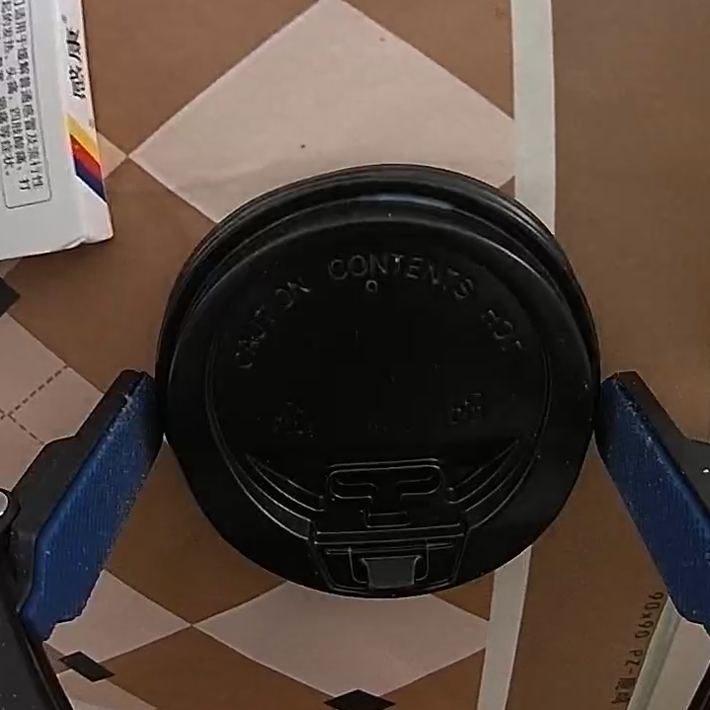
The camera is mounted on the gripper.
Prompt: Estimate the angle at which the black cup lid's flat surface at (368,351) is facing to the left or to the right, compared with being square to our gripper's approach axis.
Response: Right by 1 degree.

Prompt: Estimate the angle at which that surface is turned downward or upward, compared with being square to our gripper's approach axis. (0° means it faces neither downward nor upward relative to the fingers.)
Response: Up by 8 degrees.

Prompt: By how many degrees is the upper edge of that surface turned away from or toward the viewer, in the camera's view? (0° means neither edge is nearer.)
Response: Toward by 20 degrees.

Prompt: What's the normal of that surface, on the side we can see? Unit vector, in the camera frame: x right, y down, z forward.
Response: [-0.01, 0.35, -0.94]

